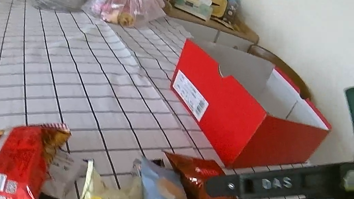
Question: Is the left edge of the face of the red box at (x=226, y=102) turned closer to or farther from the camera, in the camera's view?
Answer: Farther.

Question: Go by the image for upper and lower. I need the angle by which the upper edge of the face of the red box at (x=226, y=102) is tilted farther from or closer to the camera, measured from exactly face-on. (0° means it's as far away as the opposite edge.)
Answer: 4° farther.

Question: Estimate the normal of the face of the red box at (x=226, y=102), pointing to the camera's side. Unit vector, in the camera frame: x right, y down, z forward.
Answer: [-0.82, -0.03, -0.57]

